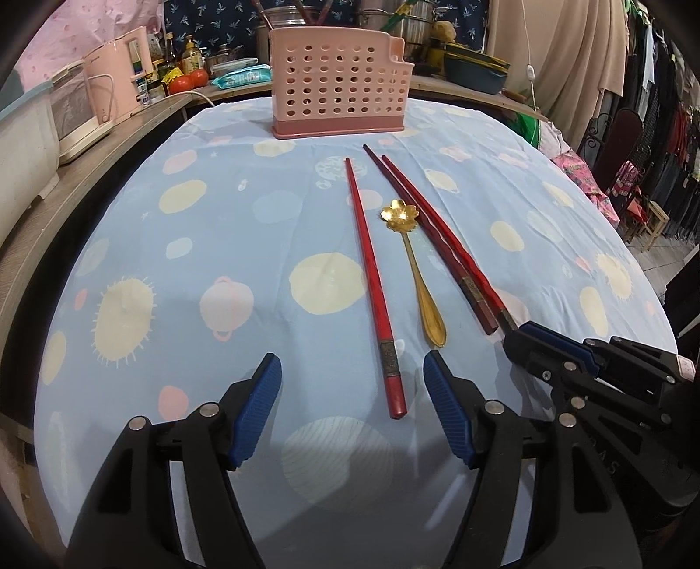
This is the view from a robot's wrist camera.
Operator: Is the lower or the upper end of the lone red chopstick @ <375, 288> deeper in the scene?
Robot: the upper end
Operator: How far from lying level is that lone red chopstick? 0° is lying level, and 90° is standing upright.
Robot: 0°
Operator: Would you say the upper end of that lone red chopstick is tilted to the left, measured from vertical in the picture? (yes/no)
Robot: yes
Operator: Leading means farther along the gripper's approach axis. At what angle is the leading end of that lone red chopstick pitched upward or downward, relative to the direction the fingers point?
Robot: 37° upward
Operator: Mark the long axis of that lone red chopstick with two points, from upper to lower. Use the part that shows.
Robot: <346, 158> and <399, 419>
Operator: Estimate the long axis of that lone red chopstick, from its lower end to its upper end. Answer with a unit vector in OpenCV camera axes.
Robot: (-0.11, -0.79, 0.60)
